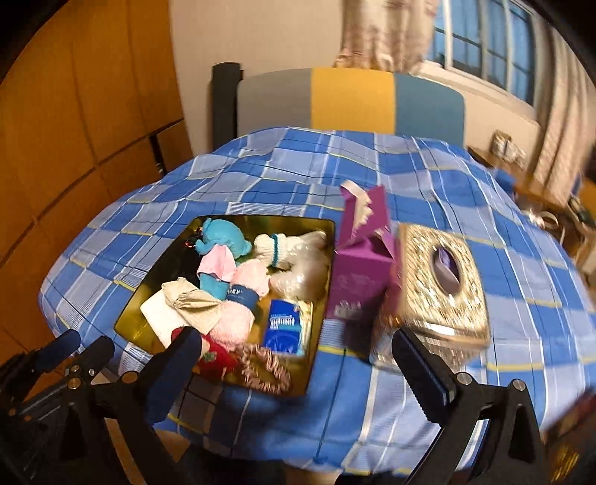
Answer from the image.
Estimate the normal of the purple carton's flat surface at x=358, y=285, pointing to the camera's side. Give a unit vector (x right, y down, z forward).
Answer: (-0.22, 0.60, -0.77)
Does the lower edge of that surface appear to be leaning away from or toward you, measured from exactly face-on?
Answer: Away
